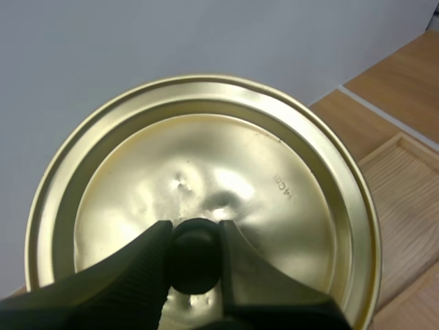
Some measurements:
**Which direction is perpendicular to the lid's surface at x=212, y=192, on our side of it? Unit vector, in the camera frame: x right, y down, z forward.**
[-0.07, -0.08, -0.99]

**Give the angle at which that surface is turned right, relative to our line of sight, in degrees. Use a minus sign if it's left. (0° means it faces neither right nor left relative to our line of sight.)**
-6

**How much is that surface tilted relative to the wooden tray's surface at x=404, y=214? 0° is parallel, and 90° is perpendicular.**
30°

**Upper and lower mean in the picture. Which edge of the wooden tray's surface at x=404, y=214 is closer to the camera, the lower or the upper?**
lower

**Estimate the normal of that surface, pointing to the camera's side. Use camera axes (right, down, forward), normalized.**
[-0.17, -0.55, -0.81]

